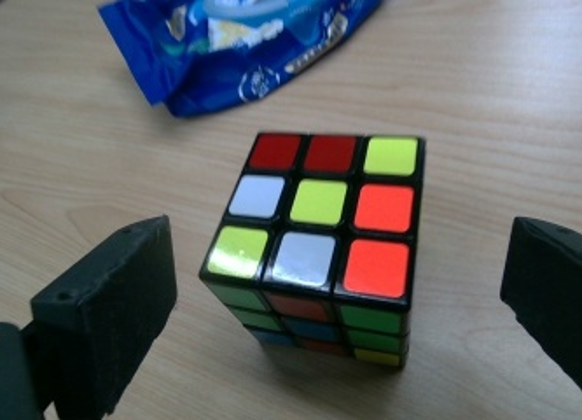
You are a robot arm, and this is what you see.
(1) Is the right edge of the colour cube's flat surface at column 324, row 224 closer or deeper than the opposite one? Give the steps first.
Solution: Normal (right, down, forward): (-0.23, -0.56, -0.80)
Result: closer
